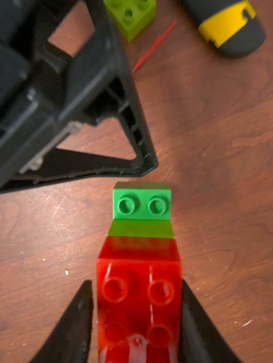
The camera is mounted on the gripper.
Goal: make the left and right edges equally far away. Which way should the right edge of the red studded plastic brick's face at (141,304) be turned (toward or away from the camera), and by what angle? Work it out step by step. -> Normal (right, down, forward): (-0.05, 0.11, -0.99)
Result: Turn it away from the camera by 2 degrees.
